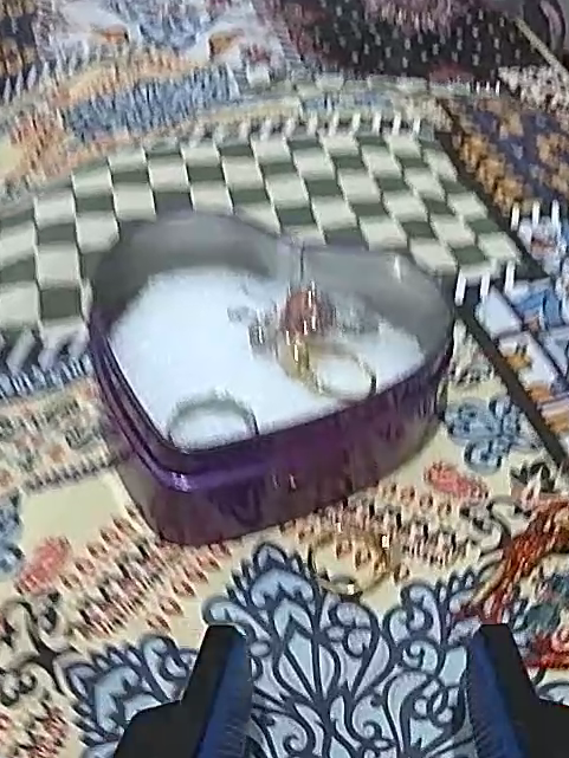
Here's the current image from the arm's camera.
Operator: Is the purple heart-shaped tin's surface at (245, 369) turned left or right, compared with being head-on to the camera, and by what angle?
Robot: Right by 2°
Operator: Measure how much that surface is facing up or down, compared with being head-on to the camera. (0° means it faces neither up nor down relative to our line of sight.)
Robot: Up by 50°
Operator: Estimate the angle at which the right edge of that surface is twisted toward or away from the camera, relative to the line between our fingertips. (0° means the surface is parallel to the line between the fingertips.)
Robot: Away from the camera by 7°
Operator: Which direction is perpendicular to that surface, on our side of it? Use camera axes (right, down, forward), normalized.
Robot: (0.06, -0.76, -0.65)
